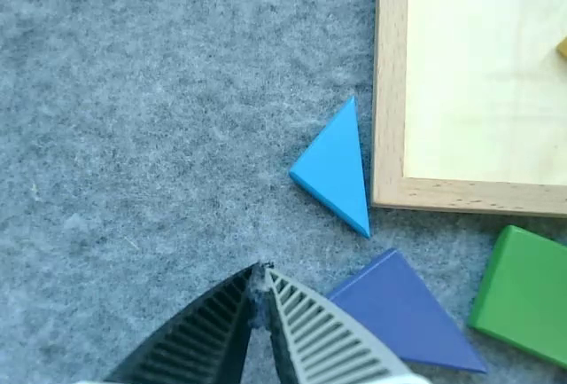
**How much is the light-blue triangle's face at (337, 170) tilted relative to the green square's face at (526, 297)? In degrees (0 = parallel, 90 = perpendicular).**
3°

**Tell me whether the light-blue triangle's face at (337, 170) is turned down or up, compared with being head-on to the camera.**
up

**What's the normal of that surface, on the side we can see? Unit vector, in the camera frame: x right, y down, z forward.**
x=-0.09, y=-0.19, z=-0.98

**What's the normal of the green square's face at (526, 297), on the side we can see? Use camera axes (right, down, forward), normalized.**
x=-0.13, y=-0.23, z=-0.96

